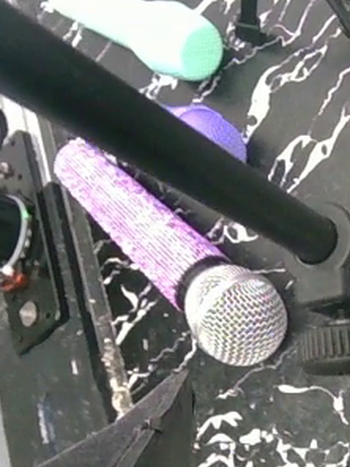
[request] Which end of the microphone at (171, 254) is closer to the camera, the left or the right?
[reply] the right end
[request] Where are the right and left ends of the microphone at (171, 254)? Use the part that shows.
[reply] (272, 354) and (63, 147)
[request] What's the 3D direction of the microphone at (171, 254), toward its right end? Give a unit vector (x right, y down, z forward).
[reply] (0.47, 0.45, -0.76)
